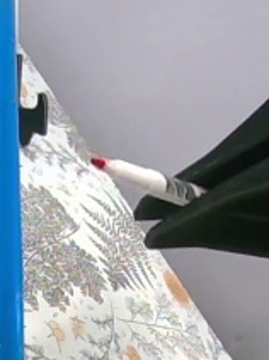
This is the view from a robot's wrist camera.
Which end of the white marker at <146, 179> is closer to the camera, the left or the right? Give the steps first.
Ends: right <202, 200>; left <91, 159>
Axis, left to right (right, down, forward): x=0.64, y=0.24, z=0.73
Result: left
